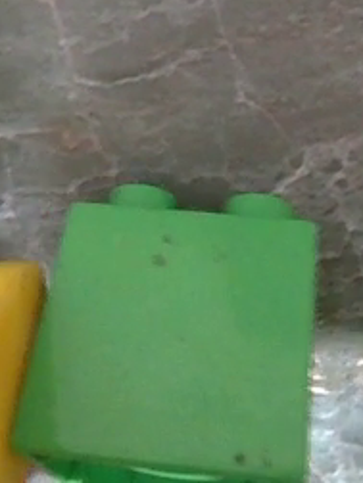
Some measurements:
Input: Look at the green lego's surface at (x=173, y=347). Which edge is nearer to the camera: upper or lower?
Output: Lower
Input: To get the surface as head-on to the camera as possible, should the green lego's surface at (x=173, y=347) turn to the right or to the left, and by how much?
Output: Turn it right by 5 deg
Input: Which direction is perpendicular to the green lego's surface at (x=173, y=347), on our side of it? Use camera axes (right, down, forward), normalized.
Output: [-0.07, -0.34, -0.94]
